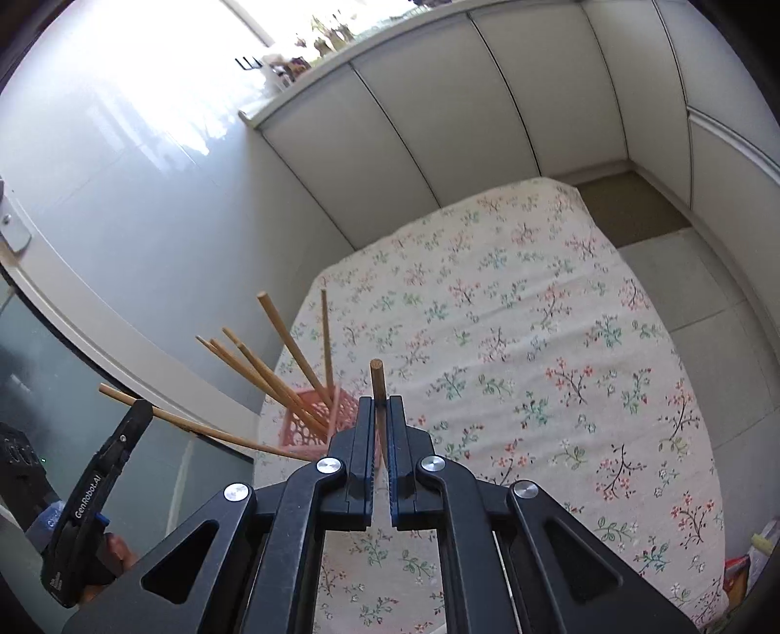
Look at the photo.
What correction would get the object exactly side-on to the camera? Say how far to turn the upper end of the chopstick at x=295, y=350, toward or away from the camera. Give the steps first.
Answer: Ends: upper x=260, y=293; lower x=332, y=407
Axis, lower to upper (right, down, forward): x=-0.30, y=-0.79, z=-0.53
Result: Turn it 31 degrees away from the camera.
